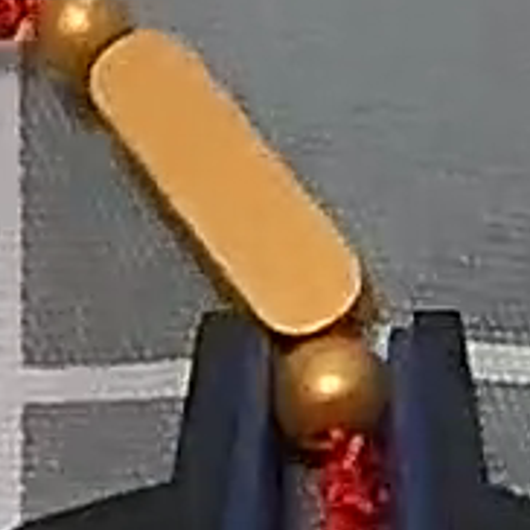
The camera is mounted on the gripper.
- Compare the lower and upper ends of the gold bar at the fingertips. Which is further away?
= Upper.
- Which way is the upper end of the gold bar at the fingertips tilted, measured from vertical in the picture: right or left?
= Left.
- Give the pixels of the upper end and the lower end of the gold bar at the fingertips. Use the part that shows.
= (110, 44) and (339, 331)
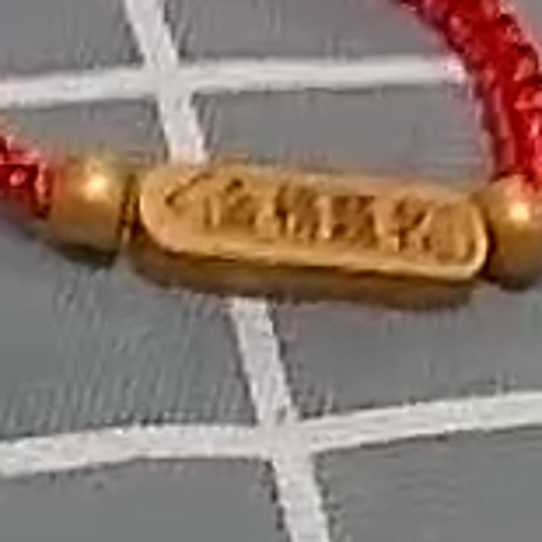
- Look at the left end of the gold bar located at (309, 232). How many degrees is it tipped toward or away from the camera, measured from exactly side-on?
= 17° toward.
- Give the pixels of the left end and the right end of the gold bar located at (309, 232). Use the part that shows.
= (132, 219) and (485, 248)
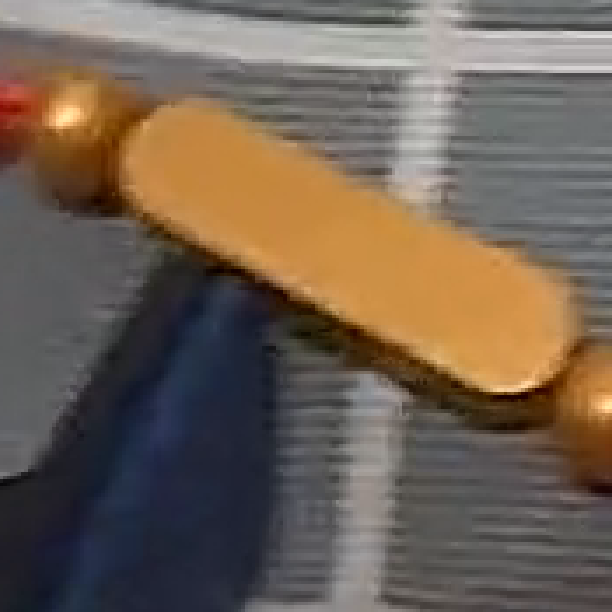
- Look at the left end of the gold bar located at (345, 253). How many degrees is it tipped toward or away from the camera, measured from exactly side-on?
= 19° away.
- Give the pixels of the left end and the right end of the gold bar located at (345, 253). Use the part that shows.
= (130, 126) and (562, 374)
